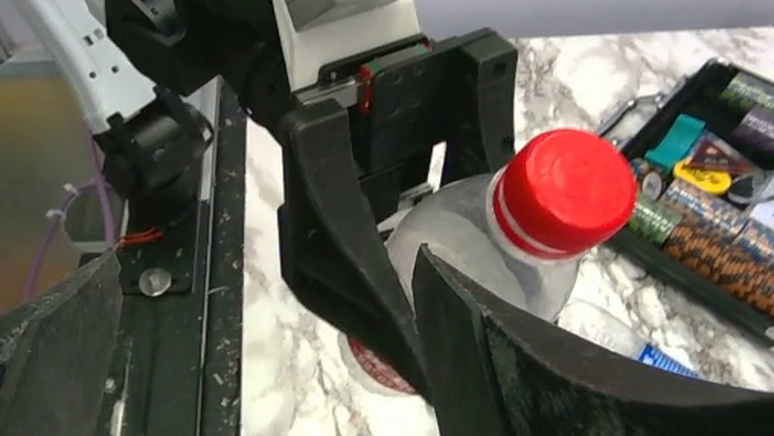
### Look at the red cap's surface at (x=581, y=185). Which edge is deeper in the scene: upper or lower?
The upper edge.

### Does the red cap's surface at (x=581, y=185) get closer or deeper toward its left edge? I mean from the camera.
Closer.

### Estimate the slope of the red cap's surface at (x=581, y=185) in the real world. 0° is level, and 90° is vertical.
19 deg.

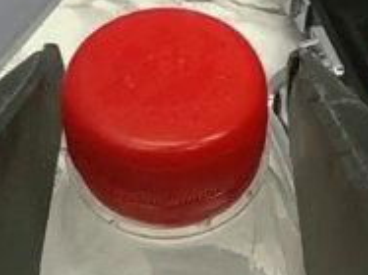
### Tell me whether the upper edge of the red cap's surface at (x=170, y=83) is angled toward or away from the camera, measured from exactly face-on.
Away from the camera.

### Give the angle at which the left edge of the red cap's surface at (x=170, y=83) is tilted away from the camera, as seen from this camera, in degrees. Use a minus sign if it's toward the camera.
3

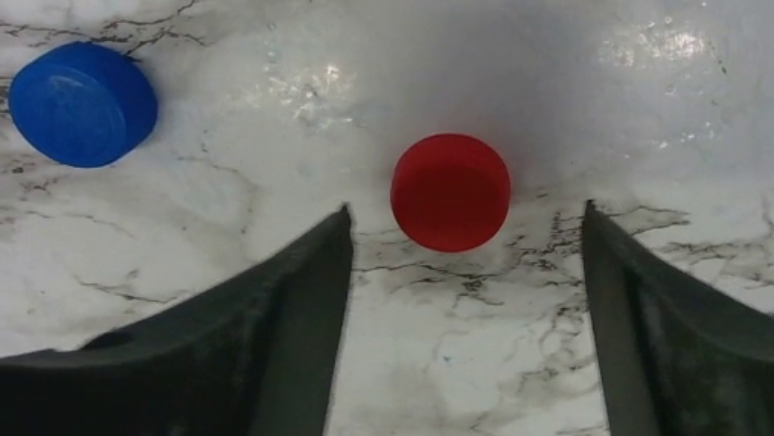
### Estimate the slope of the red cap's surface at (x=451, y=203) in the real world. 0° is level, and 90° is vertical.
3 deg.

